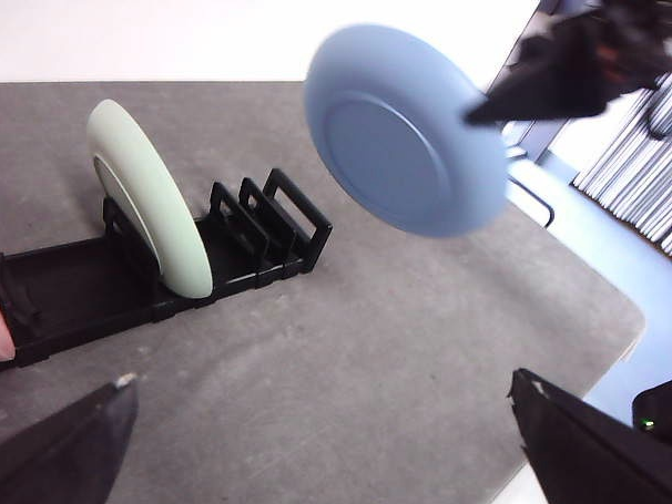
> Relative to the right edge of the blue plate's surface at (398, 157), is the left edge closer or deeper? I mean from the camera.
Deeper.
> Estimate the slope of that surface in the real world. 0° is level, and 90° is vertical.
64°.
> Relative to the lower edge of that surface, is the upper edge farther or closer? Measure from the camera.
Closer.
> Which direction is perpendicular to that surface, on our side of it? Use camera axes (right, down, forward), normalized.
(-0.62, 0.66, -0.43)
